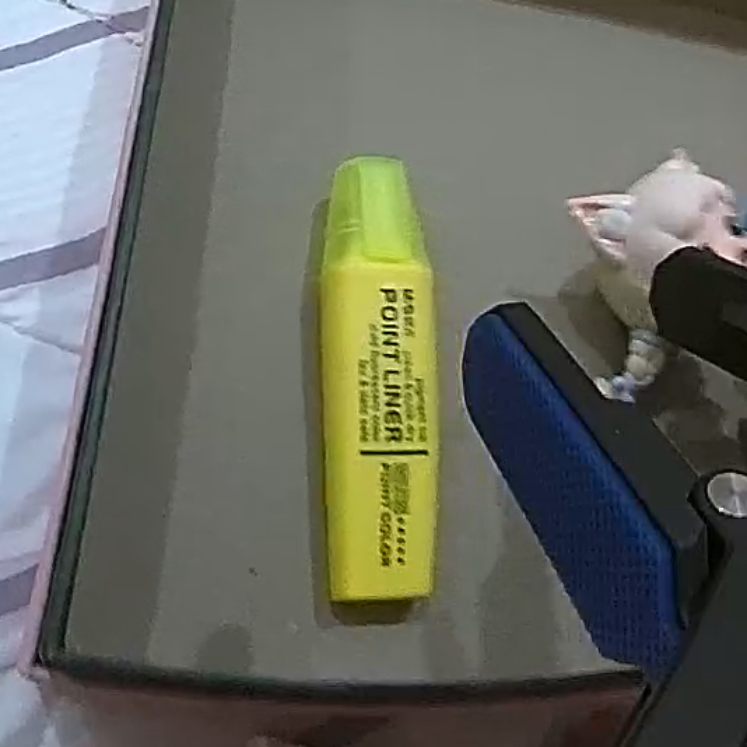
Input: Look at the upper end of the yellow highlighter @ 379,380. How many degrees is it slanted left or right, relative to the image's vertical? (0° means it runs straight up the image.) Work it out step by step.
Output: Ends: upper 365,157; lower 379,601
Result: left by 2 degrees
